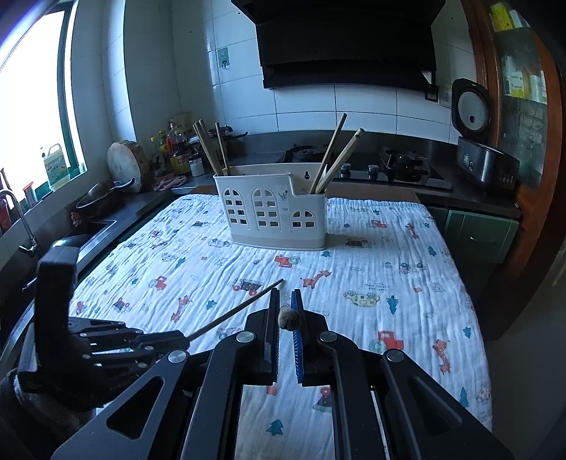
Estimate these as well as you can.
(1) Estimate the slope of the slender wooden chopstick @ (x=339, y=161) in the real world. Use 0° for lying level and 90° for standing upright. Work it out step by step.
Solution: Ends: upper (x=363, y=129); lower (x=316, y=193)
Axis, lower to upper (right, down, forward): [0.30, -0.45, -0.84]
Up: [-0.10, -0.85, -0.51]
Result: 52 degrees
